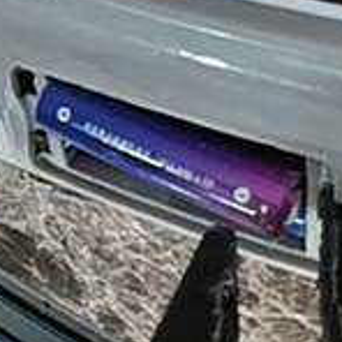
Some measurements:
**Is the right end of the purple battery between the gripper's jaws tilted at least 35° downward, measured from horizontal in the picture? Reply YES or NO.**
NO

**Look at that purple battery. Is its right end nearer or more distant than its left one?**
Nearer.

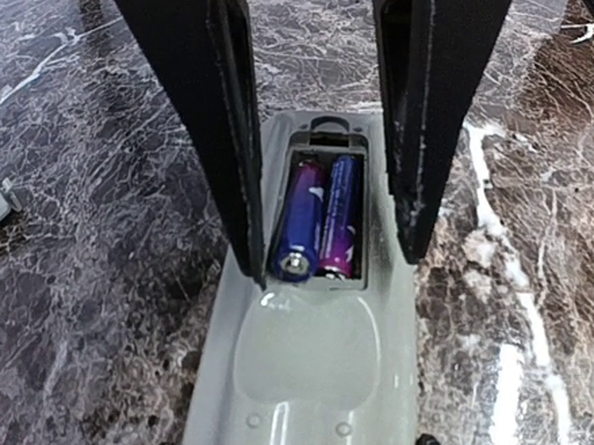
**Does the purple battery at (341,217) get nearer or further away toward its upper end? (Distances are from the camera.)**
Further away.

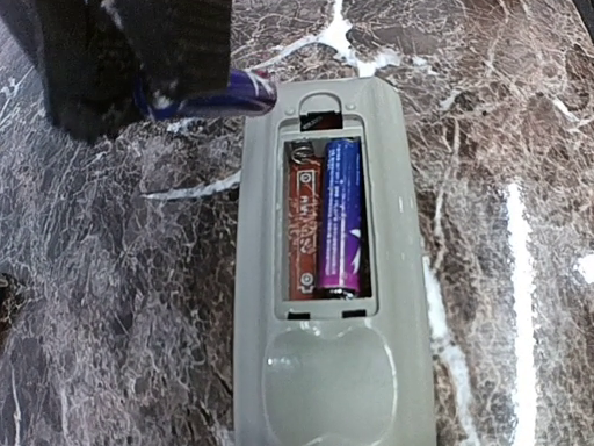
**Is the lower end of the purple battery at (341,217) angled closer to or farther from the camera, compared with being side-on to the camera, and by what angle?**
Closer by 25°.

